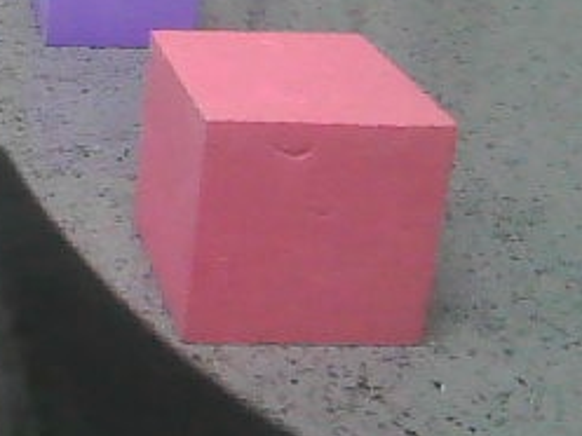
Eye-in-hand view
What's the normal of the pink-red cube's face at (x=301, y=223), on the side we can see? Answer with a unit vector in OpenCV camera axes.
[0.27, 0.48, -0.83]
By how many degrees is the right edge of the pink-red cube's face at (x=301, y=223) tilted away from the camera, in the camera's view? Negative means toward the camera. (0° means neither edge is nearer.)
18
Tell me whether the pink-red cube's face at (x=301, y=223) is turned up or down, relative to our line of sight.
down
